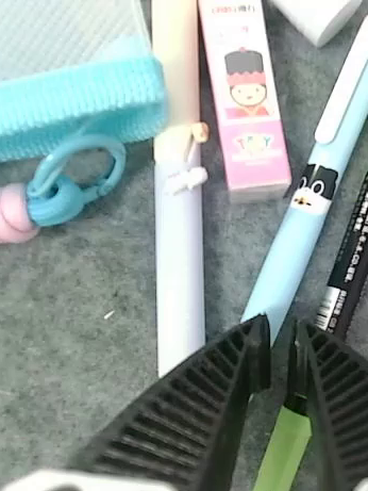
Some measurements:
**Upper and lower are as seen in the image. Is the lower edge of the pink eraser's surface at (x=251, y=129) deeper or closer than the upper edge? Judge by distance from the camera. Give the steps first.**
Normal (right, down, forward): (-0.12, -0.12, -0.99)
Result: closer

